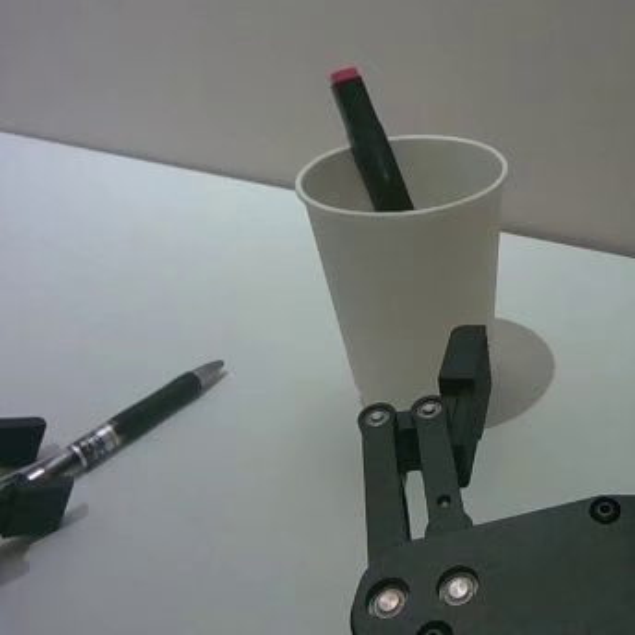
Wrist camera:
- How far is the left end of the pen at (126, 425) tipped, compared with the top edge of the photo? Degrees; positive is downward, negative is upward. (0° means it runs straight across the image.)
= 32
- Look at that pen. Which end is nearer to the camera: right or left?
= Left.
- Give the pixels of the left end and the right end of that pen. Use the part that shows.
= (9, 498) and (224, 365)
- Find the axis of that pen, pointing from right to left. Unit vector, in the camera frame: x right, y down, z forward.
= [-0.69, 0.45, -0.57]
